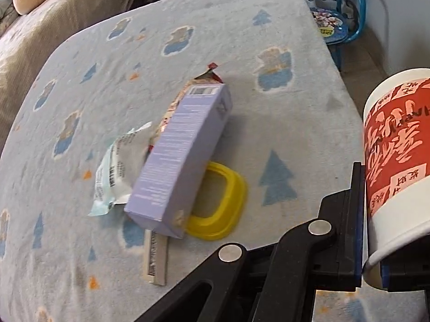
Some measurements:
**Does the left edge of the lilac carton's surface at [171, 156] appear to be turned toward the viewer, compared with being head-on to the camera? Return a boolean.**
false

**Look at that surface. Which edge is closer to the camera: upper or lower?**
lower

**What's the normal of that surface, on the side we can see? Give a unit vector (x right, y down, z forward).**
x=-0.37, y=-0.61, z=-0.70

